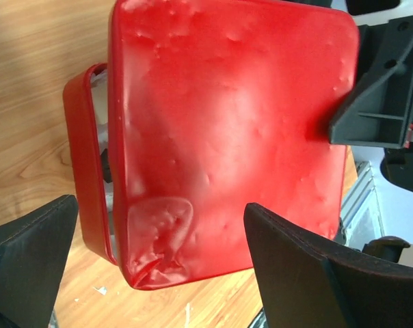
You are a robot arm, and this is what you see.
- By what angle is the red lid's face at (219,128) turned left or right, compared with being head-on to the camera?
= 32° right
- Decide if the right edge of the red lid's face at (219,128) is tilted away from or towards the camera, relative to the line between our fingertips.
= away
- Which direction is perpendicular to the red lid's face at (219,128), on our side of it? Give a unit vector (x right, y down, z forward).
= [0.49, 0.13, -0.86]
